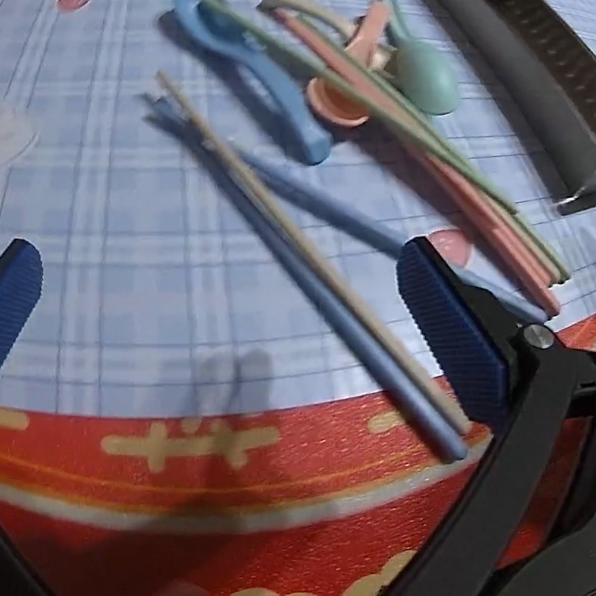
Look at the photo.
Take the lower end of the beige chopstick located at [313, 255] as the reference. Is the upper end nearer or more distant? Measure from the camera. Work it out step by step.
Ends: upper [156, 73]; lower [468, 431]
Axis, lower to upper (right, down, forward): [-0.63, -0.77, 0.13]
Result: more distant
